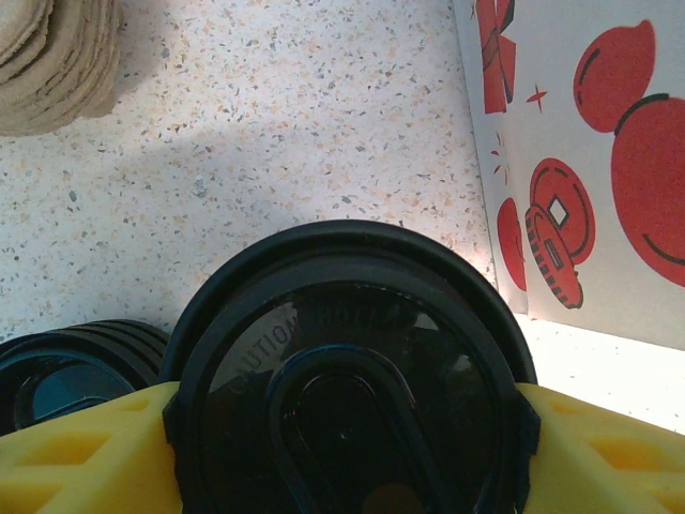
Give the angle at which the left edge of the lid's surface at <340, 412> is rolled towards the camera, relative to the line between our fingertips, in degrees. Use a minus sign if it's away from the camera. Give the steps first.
Normal (right, down, forward): [0.01, -0.03, -1.00]
Line between the fingertips: [1.00, 0.00, -0.02]
Result: 2
